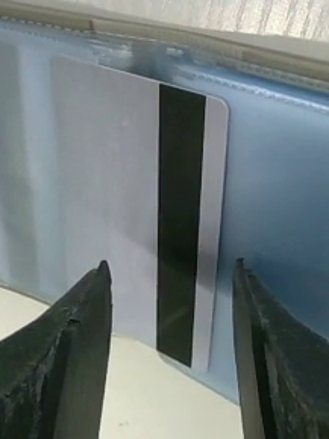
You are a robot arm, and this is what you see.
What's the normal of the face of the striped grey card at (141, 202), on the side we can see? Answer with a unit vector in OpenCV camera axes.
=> [-0.51, 0.43, -0.74]
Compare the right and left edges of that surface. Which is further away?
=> the left edge
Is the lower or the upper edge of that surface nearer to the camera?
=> the upper edge
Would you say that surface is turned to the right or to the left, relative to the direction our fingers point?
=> to the left
